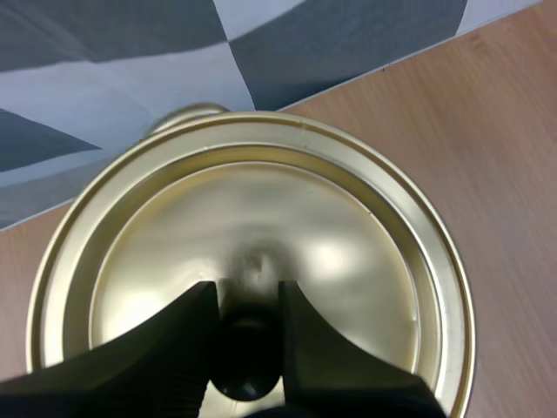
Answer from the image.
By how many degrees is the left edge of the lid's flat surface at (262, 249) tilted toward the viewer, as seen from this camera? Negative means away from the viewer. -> -4
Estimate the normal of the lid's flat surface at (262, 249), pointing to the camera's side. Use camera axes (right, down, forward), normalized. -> x=-0.03, y=-0.12, z=-0.99
